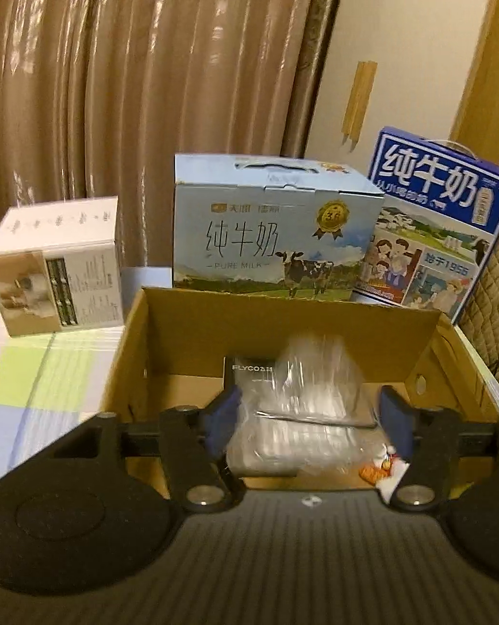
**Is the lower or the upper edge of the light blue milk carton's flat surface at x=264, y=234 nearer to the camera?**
Upper.

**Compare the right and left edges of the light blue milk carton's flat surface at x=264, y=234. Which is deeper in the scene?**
Right.

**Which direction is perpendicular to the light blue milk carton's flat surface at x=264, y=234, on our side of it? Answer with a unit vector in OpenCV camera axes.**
(0.22, 0.64, -0.74)

